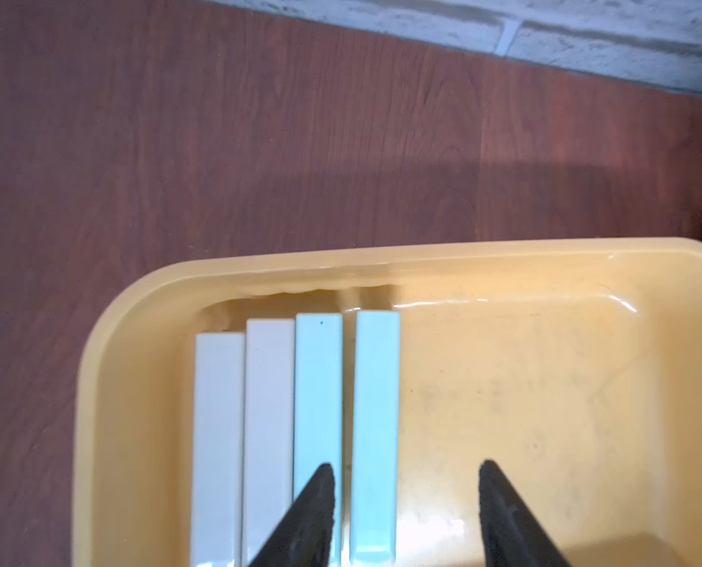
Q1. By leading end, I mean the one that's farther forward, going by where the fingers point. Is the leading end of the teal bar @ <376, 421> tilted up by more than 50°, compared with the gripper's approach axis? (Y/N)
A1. Y

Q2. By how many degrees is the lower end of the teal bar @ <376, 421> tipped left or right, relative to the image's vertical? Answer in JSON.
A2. {"direction": "left", "degrees": 1}

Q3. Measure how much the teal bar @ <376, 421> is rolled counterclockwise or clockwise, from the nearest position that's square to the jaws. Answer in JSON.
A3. {"direction": "clockwise", "degrees": 1}

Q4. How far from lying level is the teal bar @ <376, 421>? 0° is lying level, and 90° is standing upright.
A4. 2°

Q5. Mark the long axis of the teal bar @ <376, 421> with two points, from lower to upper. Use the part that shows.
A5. <372, 563> and <379, 311>

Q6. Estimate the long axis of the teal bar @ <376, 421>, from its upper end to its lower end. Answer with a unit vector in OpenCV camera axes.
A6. (-0.03, 1.00, -0.08)

